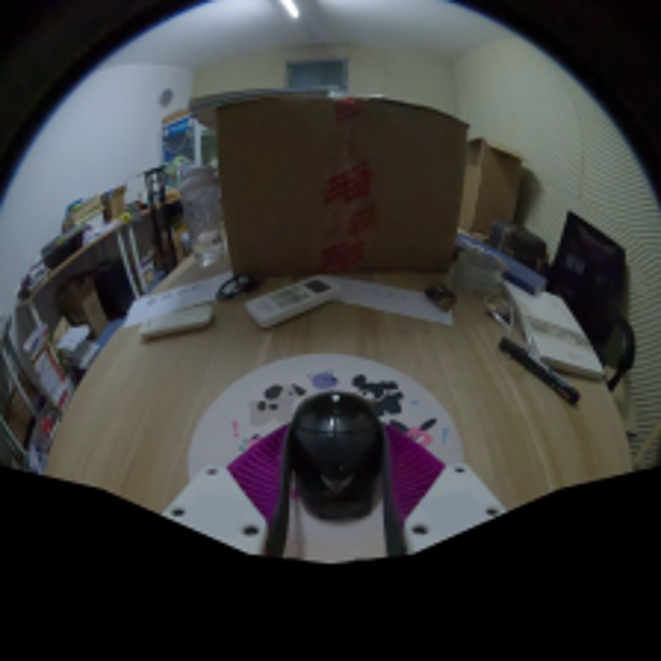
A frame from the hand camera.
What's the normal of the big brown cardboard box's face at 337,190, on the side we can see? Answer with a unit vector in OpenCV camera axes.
(0.10, 0.61, -0.79)
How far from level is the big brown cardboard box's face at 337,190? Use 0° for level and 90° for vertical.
89 deg.
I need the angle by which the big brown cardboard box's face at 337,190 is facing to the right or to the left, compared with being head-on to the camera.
7 deg to the right.
